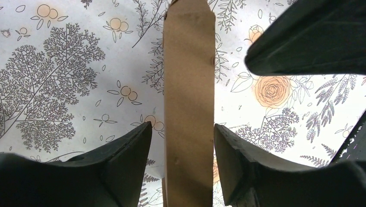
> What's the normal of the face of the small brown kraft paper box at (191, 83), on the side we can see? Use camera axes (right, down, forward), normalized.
[-0.08, 0.10, -0.99]
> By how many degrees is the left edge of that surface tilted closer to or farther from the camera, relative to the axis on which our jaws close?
farther from the camera by 4 degrees
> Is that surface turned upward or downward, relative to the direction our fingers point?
upward
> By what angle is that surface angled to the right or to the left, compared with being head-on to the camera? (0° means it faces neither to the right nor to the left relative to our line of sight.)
to the left by 2 degrees
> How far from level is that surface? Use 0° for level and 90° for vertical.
11 degrees
